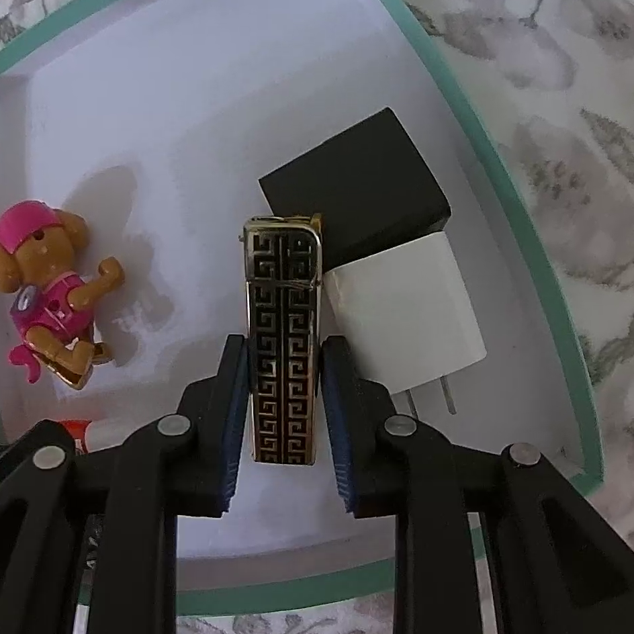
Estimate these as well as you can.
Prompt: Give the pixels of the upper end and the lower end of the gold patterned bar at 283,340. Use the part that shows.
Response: 282,215 and 284,465

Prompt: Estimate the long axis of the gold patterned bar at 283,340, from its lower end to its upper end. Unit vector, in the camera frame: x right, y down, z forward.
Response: x=0.01, y=-0.94, z=-0.34

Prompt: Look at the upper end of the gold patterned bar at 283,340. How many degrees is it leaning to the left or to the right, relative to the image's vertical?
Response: 0°

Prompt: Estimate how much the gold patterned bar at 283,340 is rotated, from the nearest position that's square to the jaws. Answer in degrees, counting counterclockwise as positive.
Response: 1

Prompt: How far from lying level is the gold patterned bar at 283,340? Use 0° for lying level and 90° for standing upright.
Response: 22°

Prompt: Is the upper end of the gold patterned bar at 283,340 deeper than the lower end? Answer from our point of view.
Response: nope

